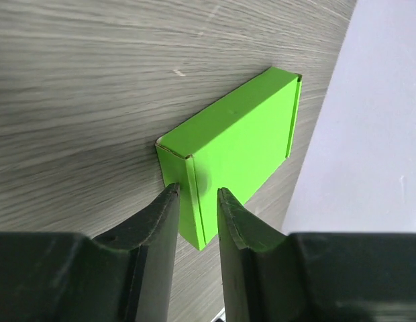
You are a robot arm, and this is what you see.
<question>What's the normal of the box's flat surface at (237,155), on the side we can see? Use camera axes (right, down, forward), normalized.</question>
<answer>x=0.76, y=0.36, z=-0.54</answer>
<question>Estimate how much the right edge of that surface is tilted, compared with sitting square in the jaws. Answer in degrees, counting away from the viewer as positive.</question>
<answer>49</answer>
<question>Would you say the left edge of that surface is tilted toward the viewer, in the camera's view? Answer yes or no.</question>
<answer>Yes</answer>
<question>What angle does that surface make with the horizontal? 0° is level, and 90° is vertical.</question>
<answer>1 degree</answer>
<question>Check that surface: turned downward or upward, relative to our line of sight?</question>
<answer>Down</answer>
